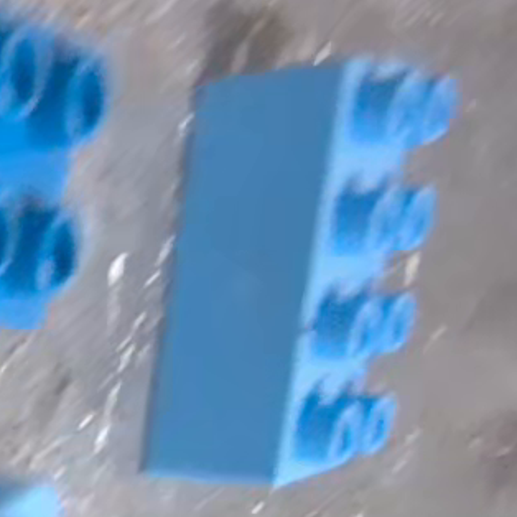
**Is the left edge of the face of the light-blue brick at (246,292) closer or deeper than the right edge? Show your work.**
Normal (right, down, forward): x=-0.31, y=0.01, z=-0.95
Result: deeper

